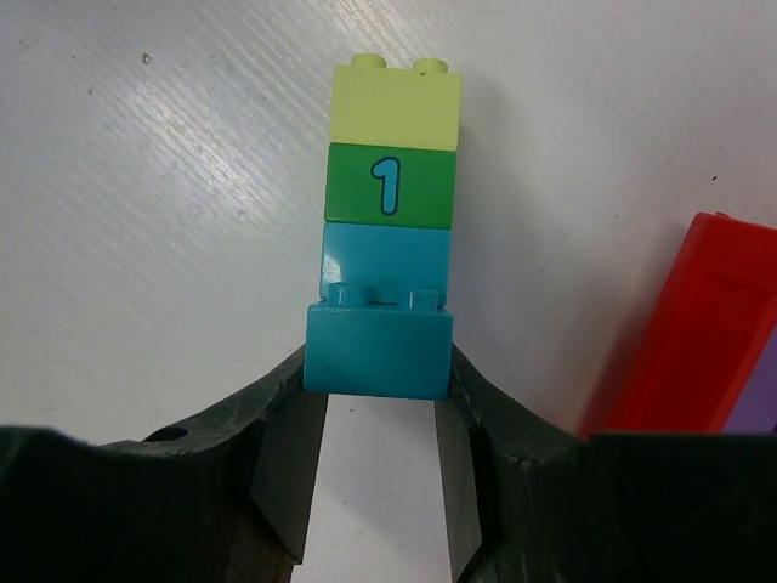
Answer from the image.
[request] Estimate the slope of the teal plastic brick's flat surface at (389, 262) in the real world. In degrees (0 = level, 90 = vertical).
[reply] 9 degrees
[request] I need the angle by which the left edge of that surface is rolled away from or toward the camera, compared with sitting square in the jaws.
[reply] 1 degree away
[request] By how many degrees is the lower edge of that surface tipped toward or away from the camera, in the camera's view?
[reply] 5 degrees away
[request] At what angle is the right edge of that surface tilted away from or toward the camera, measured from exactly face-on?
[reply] 3 degrees toward
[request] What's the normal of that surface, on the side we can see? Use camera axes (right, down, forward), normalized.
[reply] (-0.05, 0.14, -0.99)
